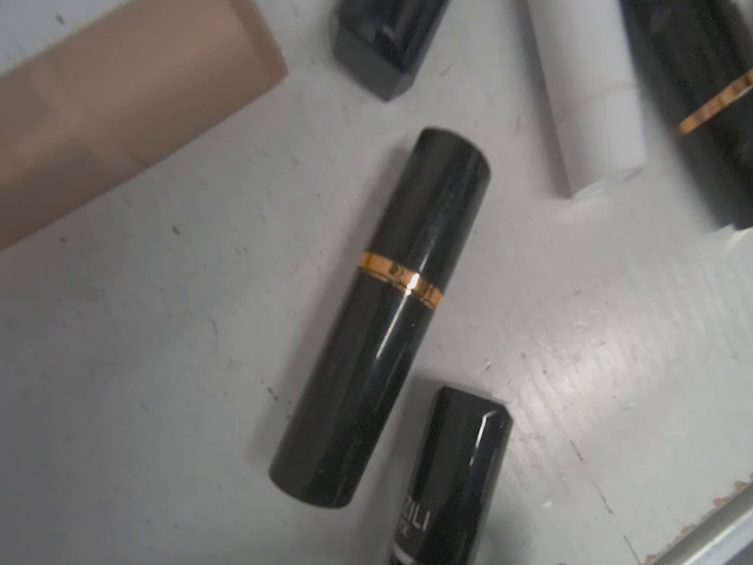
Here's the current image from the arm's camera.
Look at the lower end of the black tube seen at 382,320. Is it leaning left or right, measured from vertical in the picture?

Left

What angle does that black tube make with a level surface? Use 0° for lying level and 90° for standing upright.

1°

